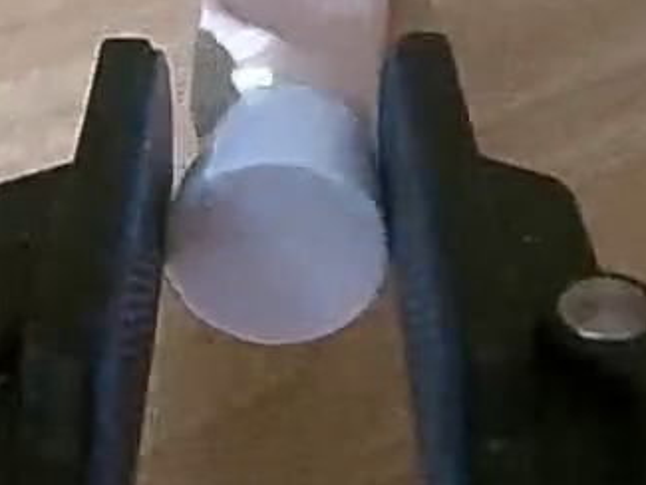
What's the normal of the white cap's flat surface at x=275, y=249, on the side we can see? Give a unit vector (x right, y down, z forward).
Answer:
(0.04, 0.60, -0.80)
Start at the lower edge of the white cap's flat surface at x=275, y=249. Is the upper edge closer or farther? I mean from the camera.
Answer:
closer
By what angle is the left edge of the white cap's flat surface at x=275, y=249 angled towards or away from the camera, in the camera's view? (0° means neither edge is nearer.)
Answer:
0°
